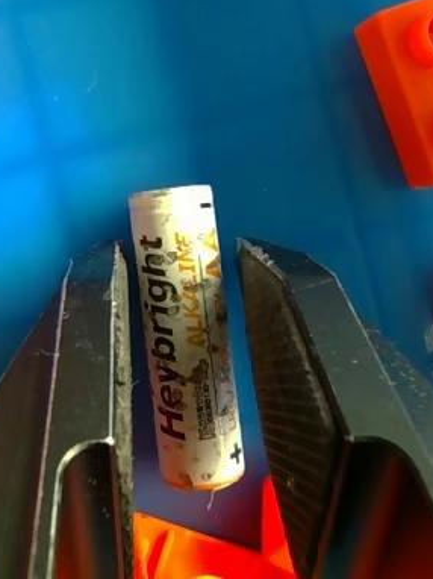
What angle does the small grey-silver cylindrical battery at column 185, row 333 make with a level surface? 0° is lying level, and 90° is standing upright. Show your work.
Ends: upper column 168, row 187; lower column 203, row 492
Axis, lower to upper (right, down, forward): [-0.10, -0.98, -0.19]
Up: [0.24, 0.09, -0.97]
Result: 4 degrees
